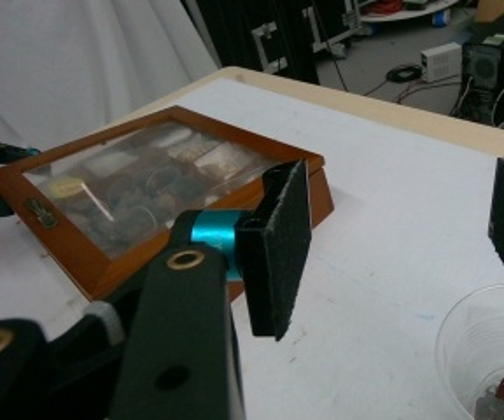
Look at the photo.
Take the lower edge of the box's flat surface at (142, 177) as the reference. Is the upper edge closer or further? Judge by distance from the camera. further
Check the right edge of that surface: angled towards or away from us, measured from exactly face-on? towards
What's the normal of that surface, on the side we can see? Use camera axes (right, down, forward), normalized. [-0.33, -0.71, -0.62]
